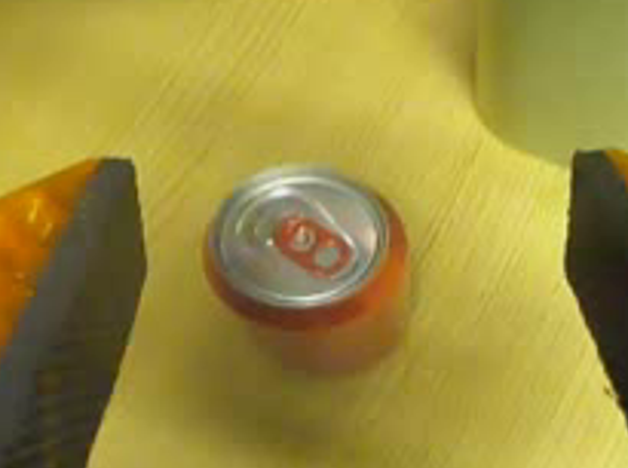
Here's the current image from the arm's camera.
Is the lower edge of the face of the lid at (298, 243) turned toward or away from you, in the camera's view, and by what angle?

toward by 7°

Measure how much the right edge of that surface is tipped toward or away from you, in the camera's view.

toward by 4°

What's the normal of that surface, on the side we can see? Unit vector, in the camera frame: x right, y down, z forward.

x=-0.06, y=-0.12, z=-0.99

